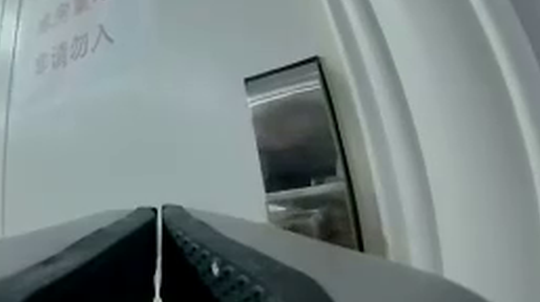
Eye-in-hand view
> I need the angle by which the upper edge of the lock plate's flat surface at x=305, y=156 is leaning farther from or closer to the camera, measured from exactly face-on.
2 degrees farther from the camera
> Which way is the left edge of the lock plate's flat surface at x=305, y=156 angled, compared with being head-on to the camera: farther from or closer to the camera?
Farther from the camera
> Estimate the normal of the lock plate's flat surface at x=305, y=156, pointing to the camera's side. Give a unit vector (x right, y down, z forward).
x=-0.30, y=-0.05, z=-0.95
